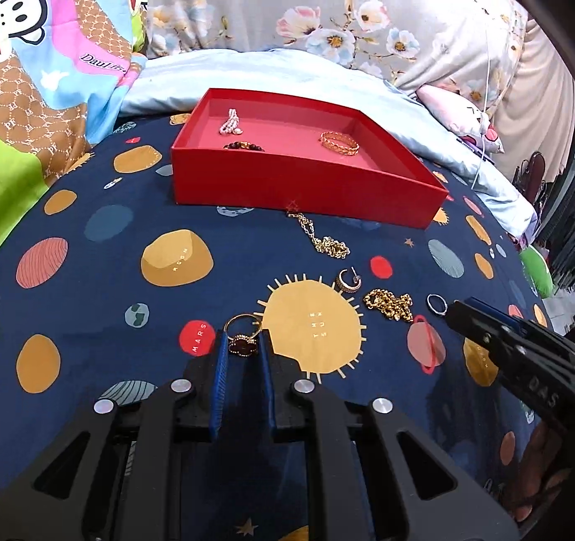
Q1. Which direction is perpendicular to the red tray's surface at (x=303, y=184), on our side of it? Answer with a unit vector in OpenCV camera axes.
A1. (0.11, 0.79, -0.60)

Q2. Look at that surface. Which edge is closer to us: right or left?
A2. left

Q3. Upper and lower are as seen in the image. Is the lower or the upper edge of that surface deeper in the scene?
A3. lower

